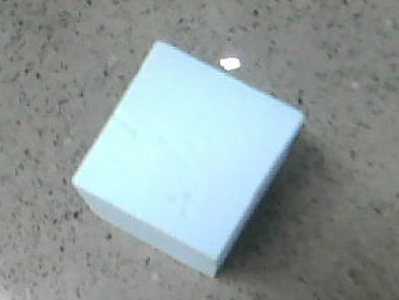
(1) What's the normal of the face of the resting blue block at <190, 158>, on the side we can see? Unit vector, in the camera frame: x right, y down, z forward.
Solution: [0.01, -0.27, -0.96]
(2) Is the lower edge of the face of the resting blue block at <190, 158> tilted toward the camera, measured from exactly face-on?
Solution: Yes
